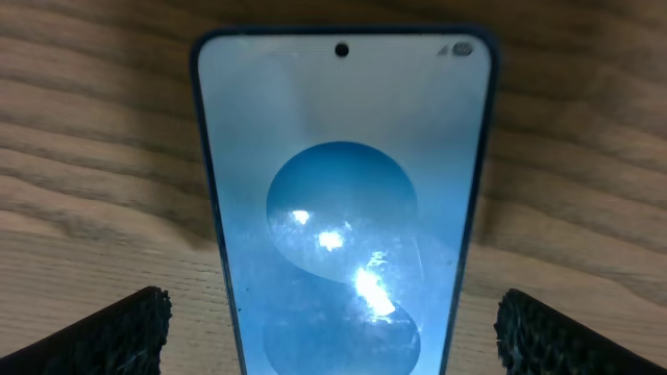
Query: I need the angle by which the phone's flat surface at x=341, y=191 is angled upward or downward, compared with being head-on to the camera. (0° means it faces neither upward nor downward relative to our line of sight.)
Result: 24 deg down.
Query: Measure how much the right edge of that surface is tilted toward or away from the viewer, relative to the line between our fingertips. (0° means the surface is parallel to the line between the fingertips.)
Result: 1 deg toward.
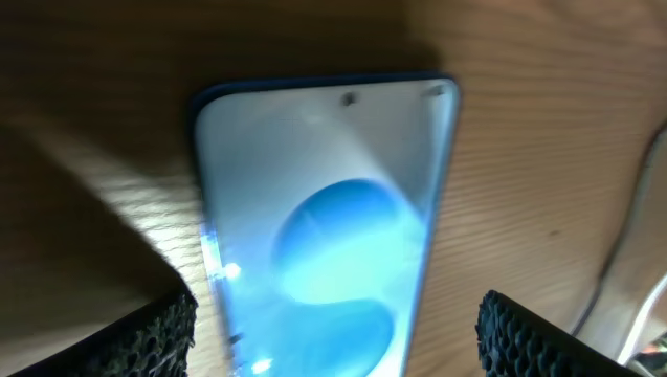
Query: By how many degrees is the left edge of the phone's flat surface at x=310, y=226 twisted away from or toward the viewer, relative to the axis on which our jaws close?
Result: 29 deg toward.
